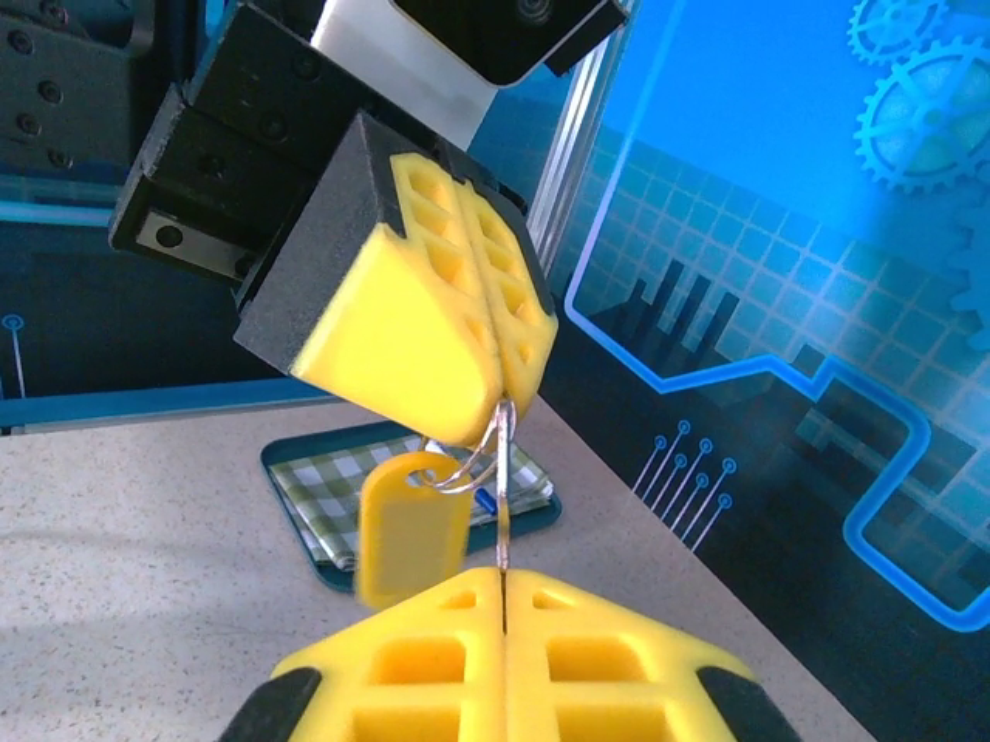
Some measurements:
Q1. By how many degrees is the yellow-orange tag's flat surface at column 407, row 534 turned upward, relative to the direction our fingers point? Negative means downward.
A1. -7

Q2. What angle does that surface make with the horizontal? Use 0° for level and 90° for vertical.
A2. 87°.

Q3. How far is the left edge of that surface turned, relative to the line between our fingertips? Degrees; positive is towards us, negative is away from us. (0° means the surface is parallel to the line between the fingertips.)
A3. 21

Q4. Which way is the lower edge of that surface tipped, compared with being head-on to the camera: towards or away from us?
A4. Away from us.

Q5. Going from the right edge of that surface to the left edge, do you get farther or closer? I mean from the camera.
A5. Closer.

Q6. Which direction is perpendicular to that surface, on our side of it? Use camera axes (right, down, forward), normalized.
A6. (0.35, 0.50, -0.80)

